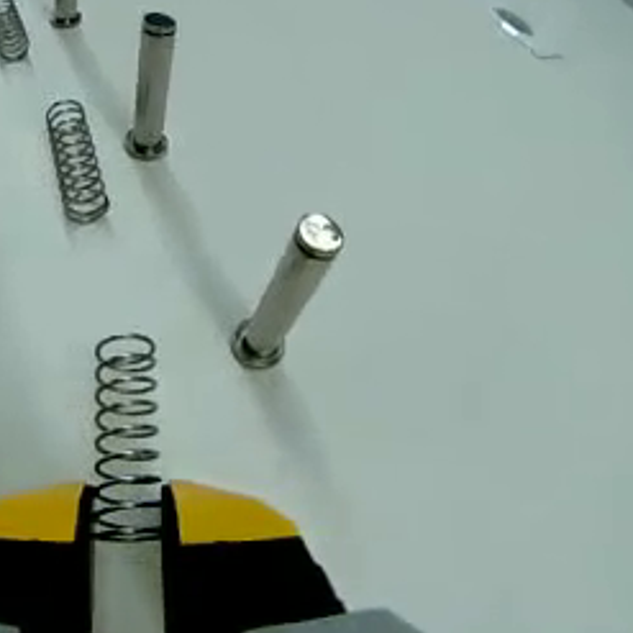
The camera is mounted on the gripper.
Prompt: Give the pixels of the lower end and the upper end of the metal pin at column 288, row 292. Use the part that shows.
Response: column 244, row 366 and column 329, row 218

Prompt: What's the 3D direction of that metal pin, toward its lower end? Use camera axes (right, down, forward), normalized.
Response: [-0.35, 0.49, 0.80]

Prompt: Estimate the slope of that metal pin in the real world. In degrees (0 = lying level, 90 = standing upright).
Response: 90 degrees

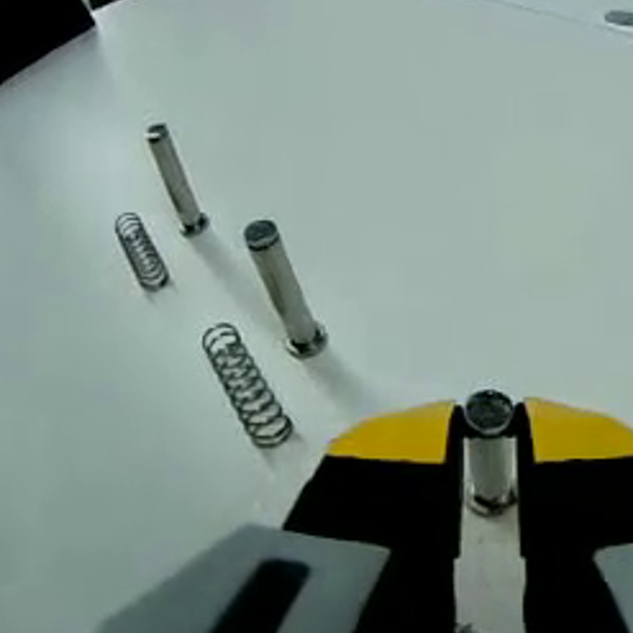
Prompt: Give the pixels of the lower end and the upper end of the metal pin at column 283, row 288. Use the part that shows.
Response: column 314, row 355 and column 255, row 221

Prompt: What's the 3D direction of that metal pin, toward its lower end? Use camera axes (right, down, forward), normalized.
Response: [0.25, 0.60, 0.76]

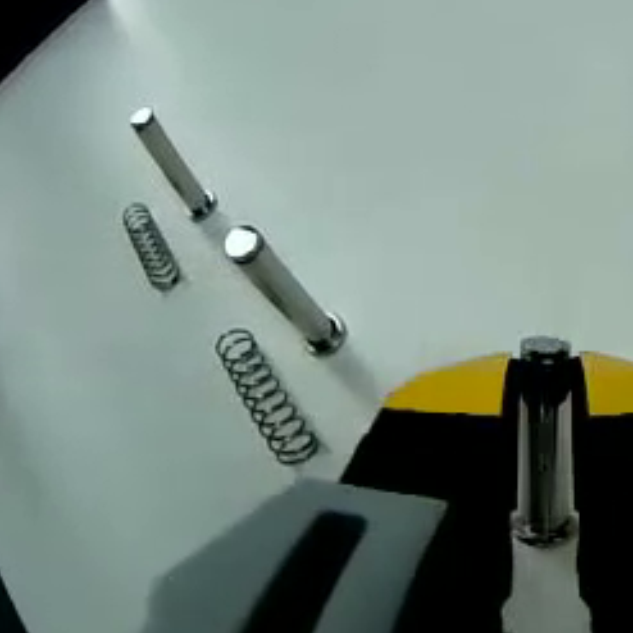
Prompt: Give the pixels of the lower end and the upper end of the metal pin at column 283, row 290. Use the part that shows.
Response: column 338, row 348 and column 232, row 229

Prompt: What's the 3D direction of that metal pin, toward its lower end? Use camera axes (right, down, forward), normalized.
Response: [0.41, 0.46, 0.79]

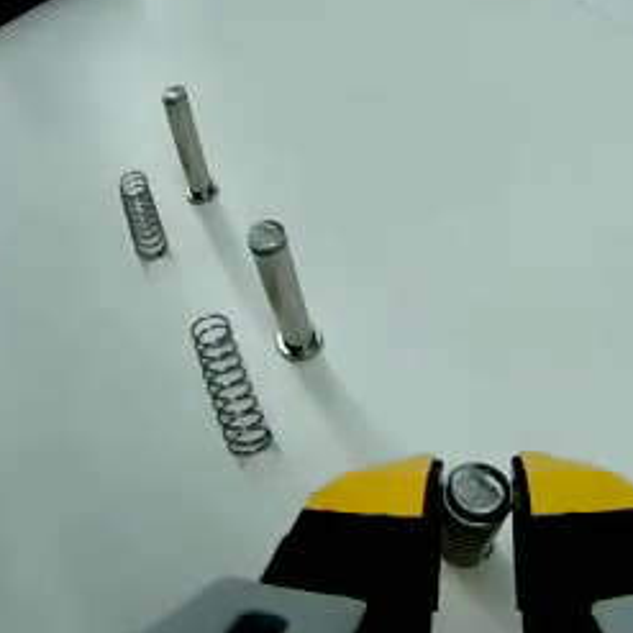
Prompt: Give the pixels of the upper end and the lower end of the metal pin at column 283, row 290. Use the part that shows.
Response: column 263, row 220 and column 305, row 360

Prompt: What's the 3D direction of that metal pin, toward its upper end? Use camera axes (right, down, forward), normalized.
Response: [-0.14, -0.57, -0.81]

